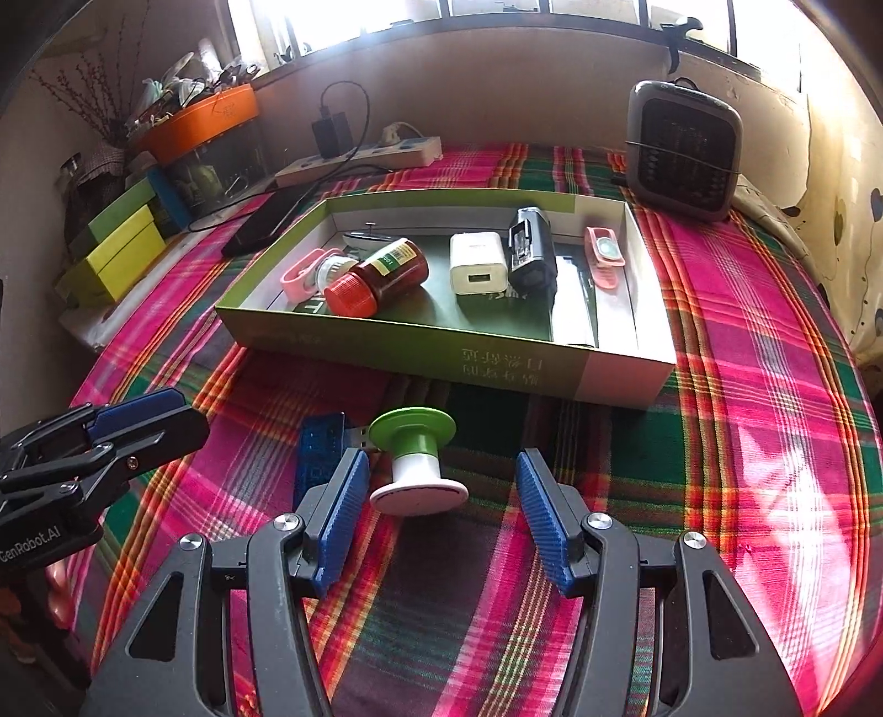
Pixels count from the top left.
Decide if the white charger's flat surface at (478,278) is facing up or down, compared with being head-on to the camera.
down
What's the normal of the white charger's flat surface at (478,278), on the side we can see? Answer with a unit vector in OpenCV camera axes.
x=-0.06, y=0.71, z=-0.71
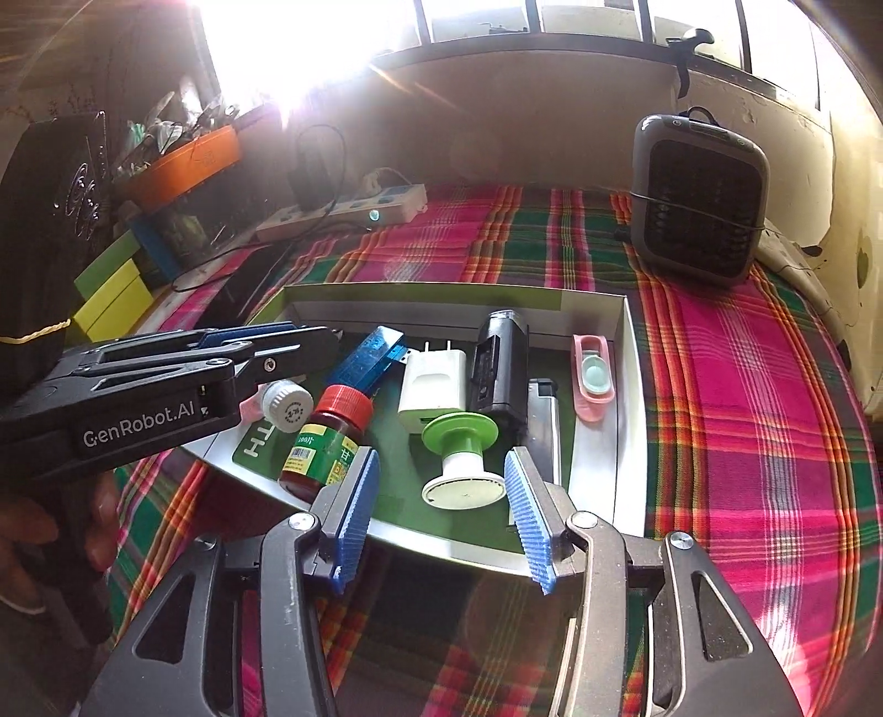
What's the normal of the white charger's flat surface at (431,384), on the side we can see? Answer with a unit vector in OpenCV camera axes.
x=-0.21, y=-0.69, z=-0.69
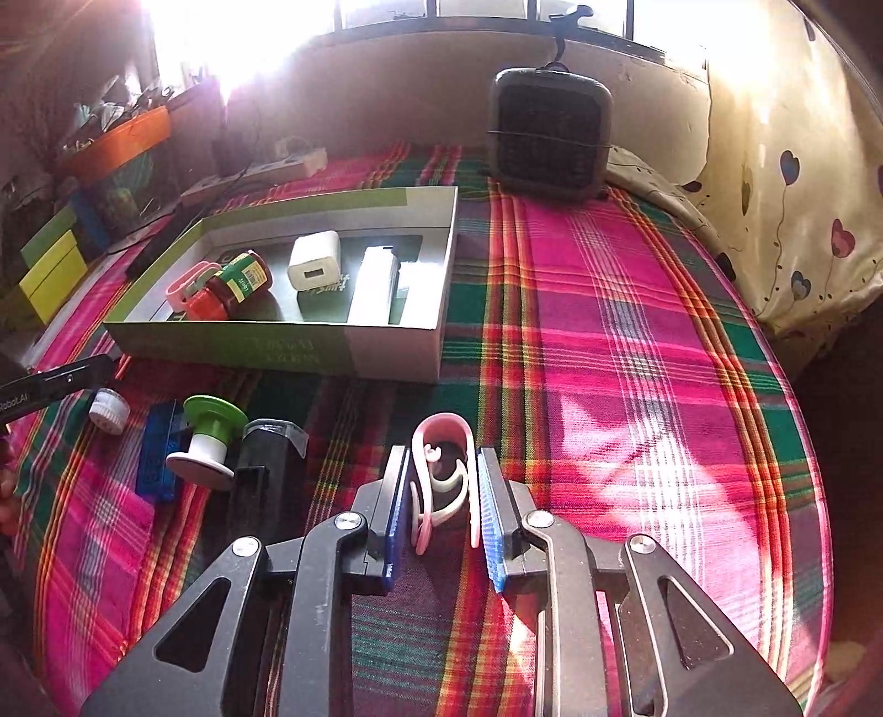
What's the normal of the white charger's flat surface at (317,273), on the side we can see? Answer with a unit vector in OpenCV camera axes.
x=0.22, y=0.67, z=-0.70
